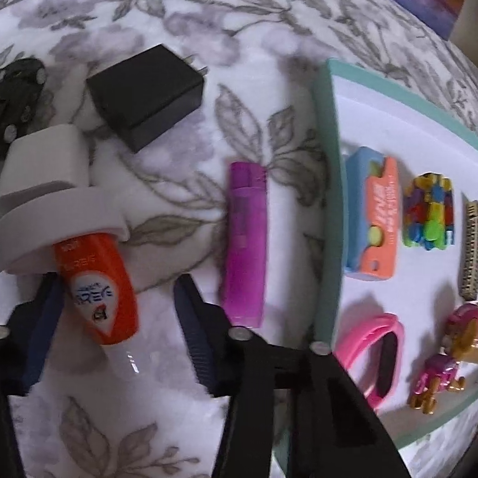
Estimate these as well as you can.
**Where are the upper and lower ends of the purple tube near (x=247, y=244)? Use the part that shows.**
(x=248, y=161) and (x=238, y=327)

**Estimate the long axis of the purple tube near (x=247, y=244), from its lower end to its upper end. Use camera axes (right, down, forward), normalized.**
x=0.05, y=-0.99, z=0.12

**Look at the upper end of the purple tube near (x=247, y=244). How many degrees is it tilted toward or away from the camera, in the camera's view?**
Away by 6°.

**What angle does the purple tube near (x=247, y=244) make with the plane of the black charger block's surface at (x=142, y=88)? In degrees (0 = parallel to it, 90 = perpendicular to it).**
8°.

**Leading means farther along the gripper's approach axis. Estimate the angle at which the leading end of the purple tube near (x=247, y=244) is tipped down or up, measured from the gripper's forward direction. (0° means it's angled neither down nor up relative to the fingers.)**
Up by 63°.

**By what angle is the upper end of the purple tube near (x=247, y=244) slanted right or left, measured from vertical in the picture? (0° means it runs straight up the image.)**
Right by 4°.

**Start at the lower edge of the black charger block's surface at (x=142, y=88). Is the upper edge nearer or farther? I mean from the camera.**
Farther.

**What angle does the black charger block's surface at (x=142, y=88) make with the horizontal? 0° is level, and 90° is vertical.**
6°.

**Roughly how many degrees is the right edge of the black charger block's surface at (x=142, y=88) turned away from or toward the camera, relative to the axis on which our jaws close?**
Toward by 6°.

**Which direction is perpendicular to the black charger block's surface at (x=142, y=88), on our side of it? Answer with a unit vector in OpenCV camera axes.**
x=0.31, y=-0.23, z=-0.92

